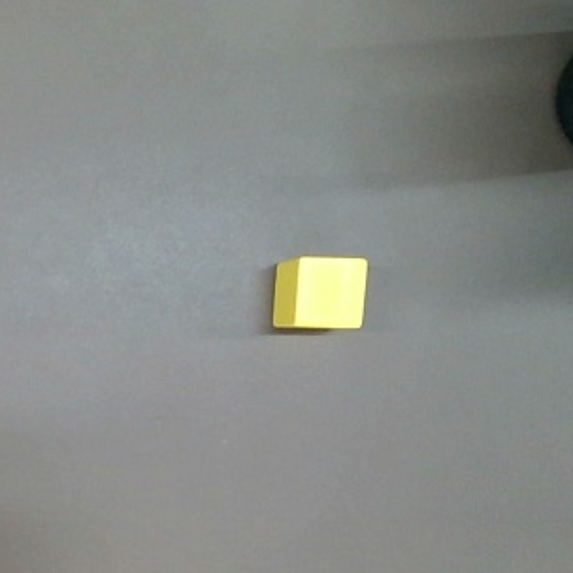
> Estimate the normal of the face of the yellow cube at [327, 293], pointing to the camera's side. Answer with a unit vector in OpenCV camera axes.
[0.32, -0.05, -0.95]
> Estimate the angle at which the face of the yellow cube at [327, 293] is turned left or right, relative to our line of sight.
22 degrees right
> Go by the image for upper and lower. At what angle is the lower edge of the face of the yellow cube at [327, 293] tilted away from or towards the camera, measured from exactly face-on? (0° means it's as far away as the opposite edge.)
2 degrees towards
